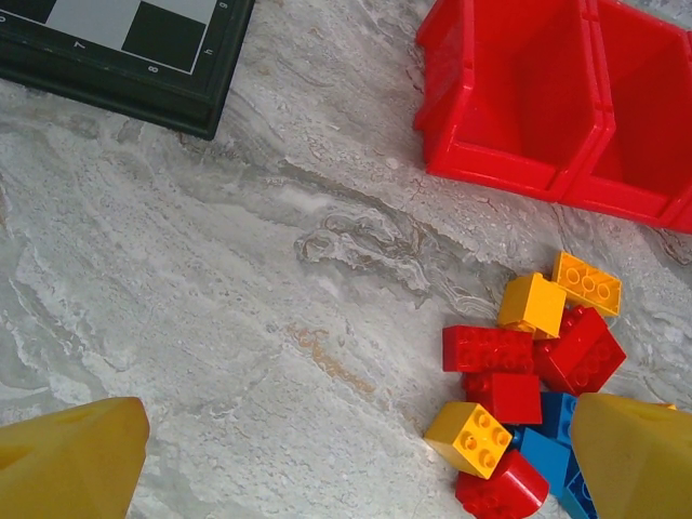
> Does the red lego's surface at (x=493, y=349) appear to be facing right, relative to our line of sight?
yep
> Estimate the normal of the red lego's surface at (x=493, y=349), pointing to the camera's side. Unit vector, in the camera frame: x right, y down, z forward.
x=0.22, y=-0.28, z=-0.93
